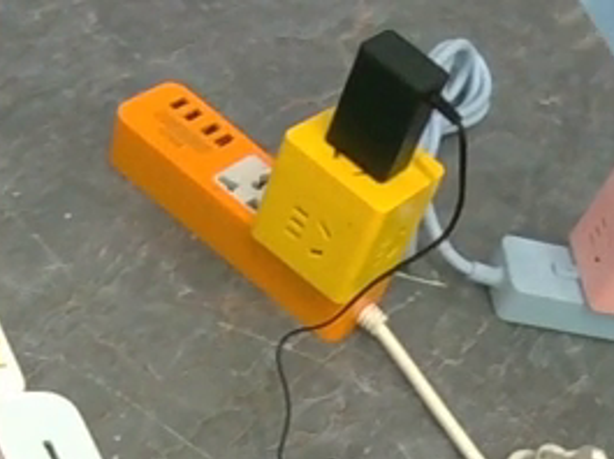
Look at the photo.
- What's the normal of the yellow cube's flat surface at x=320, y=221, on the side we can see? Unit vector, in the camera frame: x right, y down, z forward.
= [-0.59, 0.36, -0.72]
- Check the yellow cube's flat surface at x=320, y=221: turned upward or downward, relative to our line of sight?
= Down.
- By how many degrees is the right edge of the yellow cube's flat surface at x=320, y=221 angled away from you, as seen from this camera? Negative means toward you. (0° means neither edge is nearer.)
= -38
